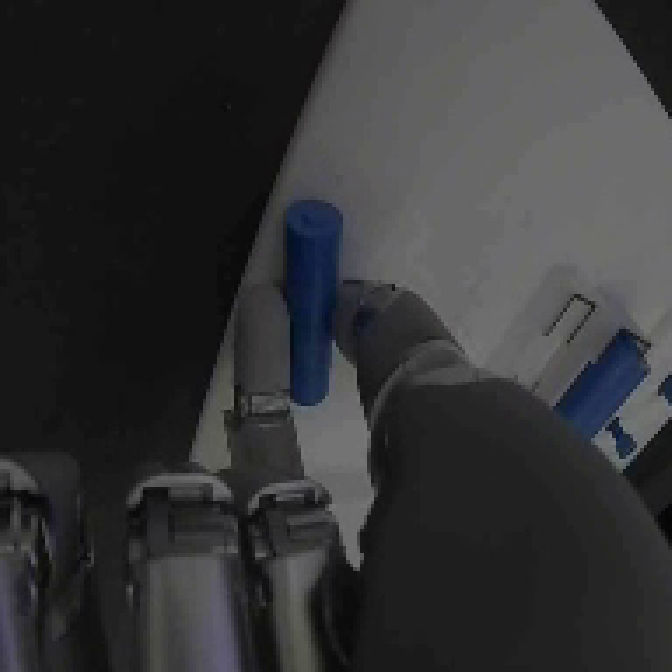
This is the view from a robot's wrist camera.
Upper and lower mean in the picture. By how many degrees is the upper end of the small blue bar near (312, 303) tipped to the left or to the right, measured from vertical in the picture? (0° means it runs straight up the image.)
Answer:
1° right
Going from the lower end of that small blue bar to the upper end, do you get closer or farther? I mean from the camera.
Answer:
closer
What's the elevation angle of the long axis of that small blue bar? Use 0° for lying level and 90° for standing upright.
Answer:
3°
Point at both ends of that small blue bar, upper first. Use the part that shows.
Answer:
(314, 200) and (310, 404)
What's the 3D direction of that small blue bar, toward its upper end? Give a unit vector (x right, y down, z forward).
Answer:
[0.05, -0.71, -0.70]
